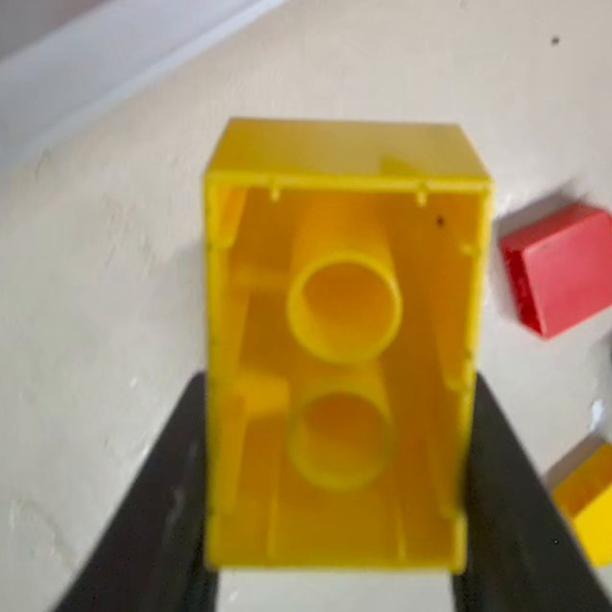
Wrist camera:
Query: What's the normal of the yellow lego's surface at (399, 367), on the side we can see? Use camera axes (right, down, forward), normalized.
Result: [-0.06, 0.38, -0.92]
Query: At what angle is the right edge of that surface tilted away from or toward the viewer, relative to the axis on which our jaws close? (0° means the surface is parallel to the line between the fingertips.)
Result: Toward by 1 degree.
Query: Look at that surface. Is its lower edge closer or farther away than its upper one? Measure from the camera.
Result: Farther away.
